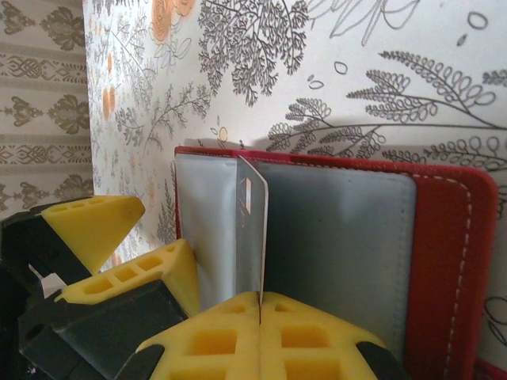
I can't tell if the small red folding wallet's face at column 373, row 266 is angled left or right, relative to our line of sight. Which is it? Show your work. Normal (right, down, forward): (-0.78, 0.10, -0.62)
Result: left
